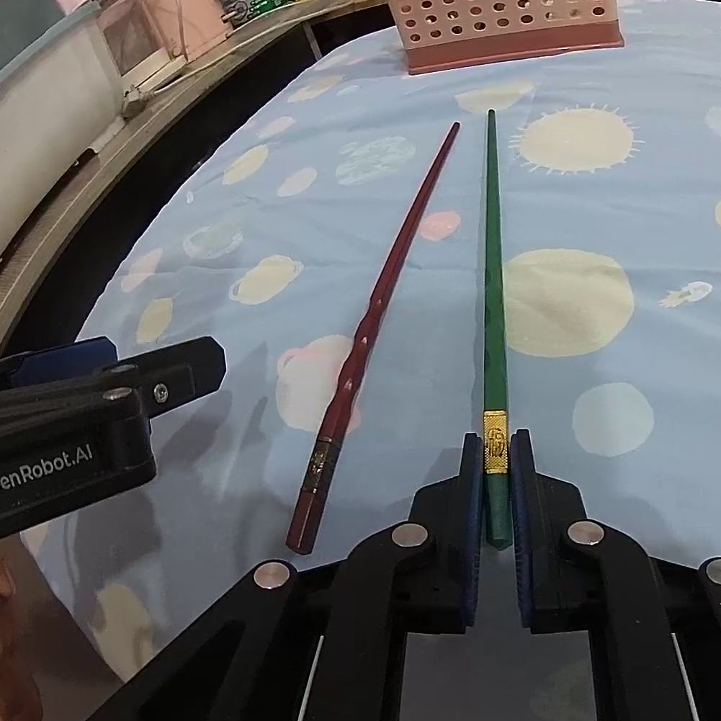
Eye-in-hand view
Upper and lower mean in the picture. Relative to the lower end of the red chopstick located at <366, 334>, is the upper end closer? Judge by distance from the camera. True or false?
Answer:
False.
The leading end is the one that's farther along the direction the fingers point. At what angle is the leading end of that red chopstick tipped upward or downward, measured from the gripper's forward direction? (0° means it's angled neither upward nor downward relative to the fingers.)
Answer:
42° upward.
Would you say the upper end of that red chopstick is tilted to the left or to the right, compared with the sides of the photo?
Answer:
To the right.
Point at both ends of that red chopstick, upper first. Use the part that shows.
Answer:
<457, 122> and <297, 553>
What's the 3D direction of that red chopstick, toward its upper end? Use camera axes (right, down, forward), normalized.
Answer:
(0.31, -0.85, 0.42)
